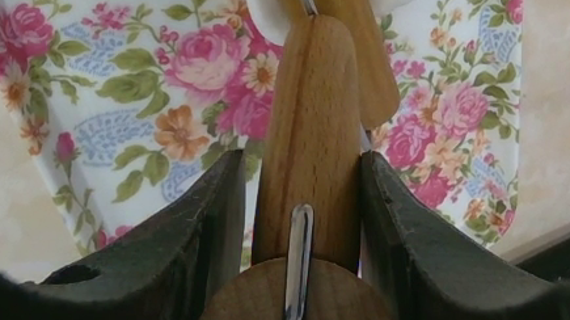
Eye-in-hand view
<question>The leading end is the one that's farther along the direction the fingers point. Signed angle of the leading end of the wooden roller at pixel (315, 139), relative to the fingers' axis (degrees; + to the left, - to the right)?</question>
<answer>-3</answer>
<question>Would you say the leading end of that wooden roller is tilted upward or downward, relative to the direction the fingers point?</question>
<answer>down</answer>
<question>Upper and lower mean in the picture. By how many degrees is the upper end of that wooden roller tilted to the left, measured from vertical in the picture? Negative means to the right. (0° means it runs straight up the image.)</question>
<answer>-4</answer>
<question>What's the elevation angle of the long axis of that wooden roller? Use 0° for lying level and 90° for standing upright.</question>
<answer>58 degrees</answer>
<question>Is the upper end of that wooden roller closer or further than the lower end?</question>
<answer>further</answer>
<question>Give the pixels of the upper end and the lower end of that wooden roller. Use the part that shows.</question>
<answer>(323, 15) and (306, 268)</answer>
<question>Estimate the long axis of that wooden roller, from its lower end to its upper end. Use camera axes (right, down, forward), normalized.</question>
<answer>x=0.08, y=-0.74, z=0.66</answer>
